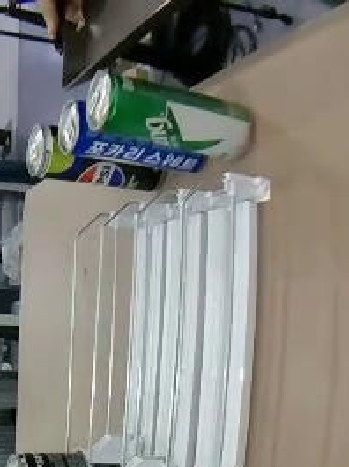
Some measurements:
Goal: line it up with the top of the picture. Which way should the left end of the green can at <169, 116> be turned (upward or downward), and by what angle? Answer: Turn it 13 degrees downward.
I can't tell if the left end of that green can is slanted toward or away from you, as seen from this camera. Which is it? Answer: Toward me.
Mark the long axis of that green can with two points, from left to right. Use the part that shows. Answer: <86, 99> and <250, 137>
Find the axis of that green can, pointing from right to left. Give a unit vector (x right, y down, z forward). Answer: [-0.89, -0.15, -0.43]
